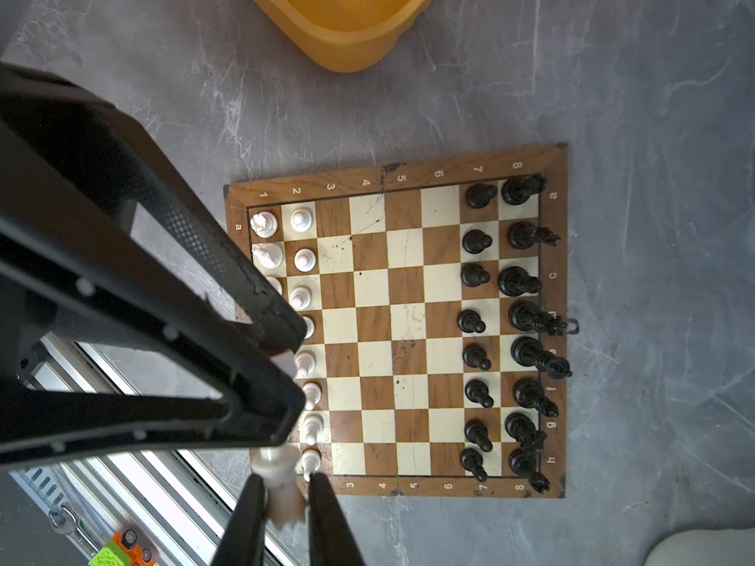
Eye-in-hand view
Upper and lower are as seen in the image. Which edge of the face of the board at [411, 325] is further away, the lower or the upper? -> Lower
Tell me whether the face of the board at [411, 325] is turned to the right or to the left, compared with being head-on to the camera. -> Right
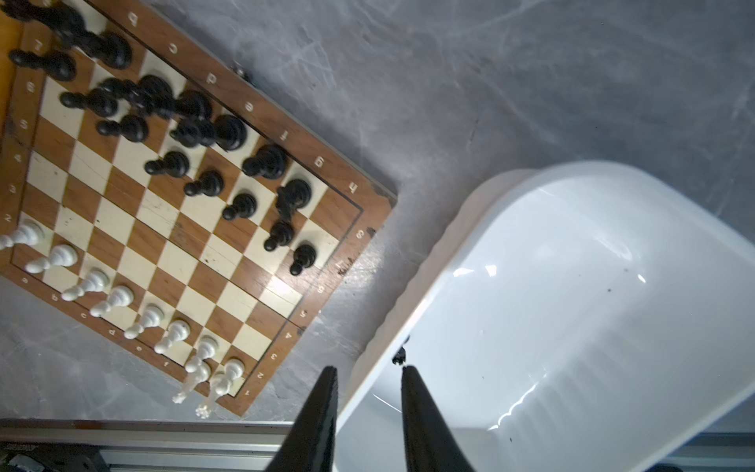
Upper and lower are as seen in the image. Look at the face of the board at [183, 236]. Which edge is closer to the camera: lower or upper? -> Upper
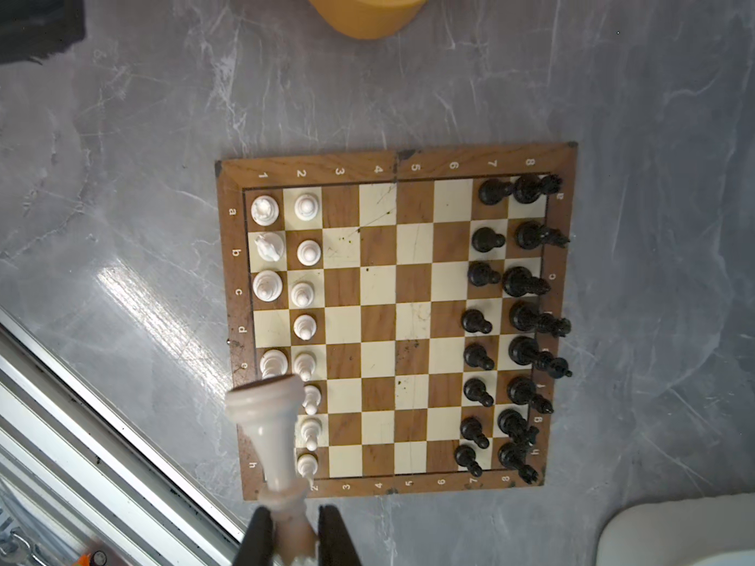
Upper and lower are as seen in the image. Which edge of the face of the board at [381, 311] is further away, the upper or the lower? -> Lower
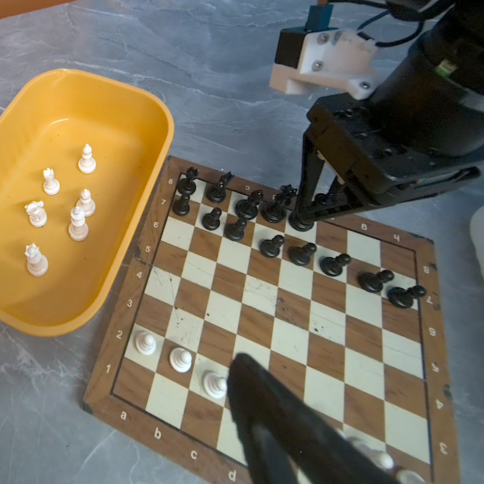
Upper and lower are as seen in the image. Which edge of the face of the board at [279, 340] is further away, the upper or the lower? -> Upper
